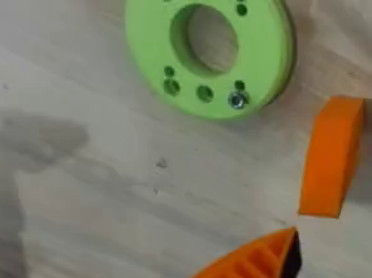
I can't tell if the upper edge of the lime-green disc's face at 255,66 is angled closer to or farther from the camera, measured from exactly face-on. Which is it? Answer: closer
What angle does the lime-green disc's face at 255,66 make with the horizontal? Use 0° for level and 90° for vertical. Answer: 2 deg
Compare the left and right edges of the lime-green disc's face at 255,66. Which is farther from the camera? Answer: left
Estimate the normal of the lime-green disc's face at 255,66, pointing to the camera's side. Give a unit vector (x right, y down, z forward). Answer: [-0.44, 0.27, -0.86]
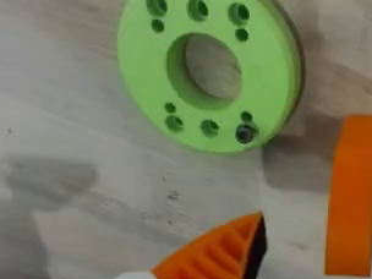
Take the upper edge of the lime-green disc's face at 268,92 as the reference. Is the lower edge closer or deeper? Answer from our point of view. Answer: deeper
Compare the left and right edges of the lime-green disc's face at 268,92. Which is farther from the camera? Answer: left
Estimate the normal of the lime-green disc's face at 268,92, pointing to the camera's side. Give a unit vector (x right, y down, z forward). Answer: [-0.42, 0.39, -0.82]
